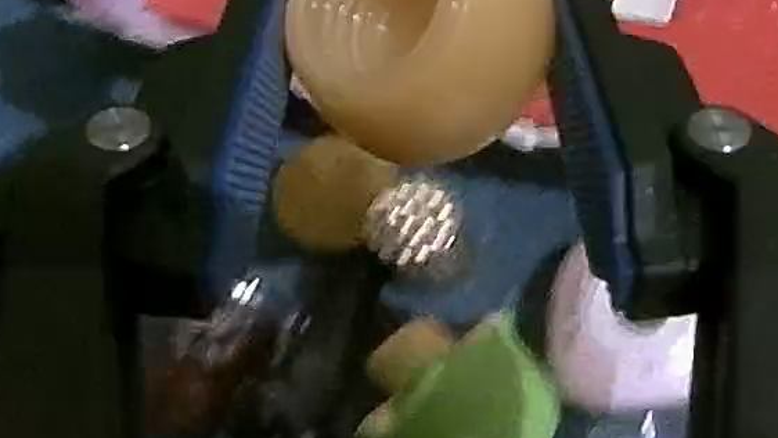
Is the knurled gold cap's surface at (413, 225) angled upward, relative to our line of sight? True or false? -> True
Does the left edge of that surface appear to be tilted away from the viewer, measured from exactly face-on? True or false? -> True
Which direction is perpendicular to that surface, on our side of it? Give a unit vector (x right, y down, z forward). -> (-0.28, -0.34, -0.90)
